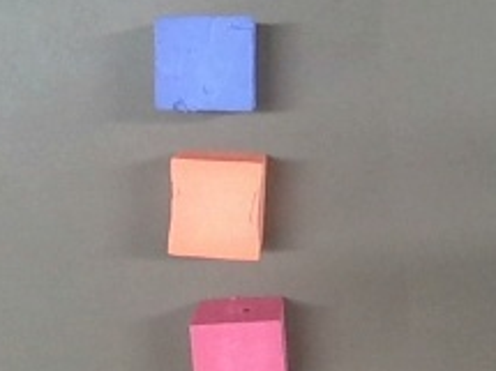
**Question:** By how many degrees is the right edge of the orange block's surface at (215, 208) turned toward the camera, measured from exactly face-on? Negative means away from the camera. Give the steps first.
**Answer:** Normal (right, down, forward): x=-0.07, y=0.15, z=-0.99
Result: 6

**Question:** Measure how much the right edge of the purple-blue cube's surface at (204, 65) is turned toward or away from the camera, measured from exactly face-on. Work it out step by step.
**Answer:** Normal (right, down, forward): x=-0.04, y=0.12, z=-0.99
Result: Toward the camera by 5°

